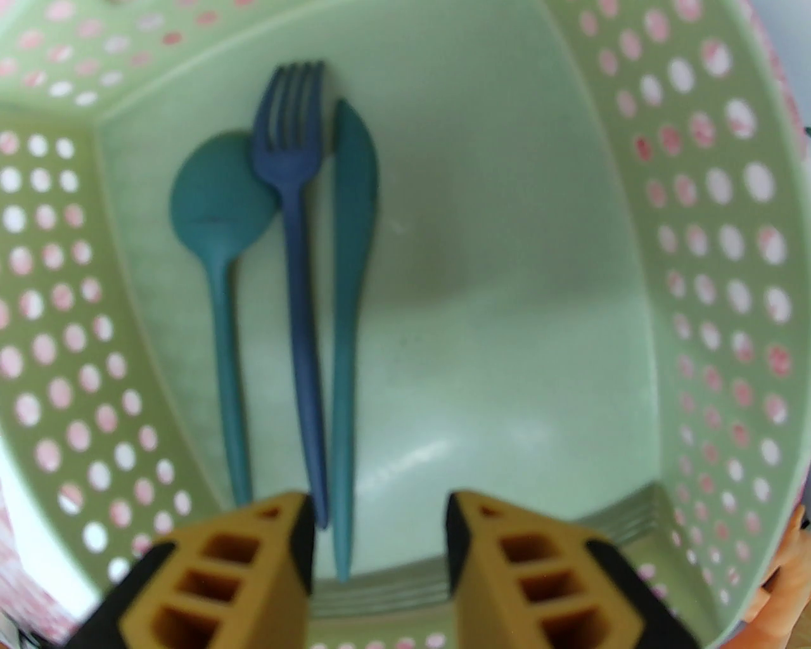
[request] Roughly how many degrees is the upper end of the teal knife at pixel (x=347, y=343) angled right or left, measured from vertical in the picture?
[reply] Right by 2°
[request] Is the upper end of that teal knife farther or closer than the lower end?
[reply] Closer
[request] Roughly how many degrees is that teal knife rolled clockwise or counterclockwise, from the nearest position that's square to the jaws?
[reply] Clockwise by 4°
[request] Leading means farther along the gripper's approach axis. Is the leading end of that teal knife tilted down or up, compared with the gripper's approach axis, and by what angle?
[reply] Up by 72°
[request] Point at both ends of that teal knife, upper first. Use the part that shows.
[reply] (x=361, y=101) and (x=341, y=581)
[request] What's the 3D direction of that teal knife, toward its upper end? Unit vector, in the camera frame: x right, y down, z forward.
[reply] x=0.07, y=-0.98, z=-0.19
